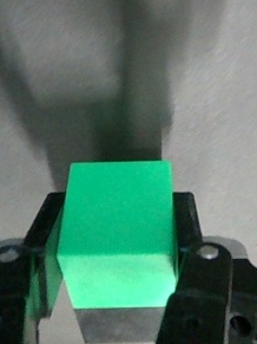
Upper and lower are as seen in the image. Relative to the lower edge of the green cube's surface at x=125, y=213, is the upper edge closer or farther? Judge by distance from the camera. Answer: farther
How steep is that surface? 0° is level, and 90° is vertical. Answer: 87°
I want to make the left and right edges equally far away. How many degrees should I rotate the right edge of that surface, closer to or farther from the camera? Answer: turn it farther from the camera by 2°
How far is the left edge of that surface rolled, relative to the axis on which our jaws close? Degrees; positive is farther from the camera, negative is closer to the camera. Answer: -1
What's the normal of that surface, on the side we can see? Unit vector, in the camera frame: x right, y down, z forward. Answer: x=-0.03, y=-0.60, z=-0.80
